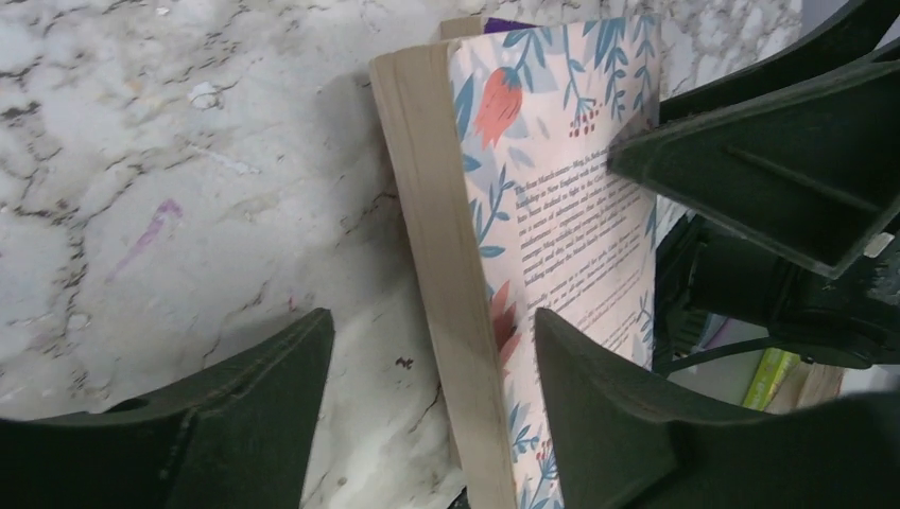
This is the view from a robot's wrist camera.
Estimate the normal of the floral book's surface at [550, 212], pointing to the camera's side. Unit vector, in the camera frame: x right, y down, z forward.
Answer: [0.68, 0.18, -0.71]
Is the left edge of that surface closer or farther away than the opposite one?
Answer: closer
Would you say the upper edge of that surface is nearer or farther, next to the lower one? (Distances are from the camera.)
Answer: nearer
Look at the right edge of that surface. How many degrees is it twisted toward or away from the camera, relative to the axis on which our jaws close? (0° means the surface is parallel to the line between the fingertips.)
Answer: 43° away from the camera
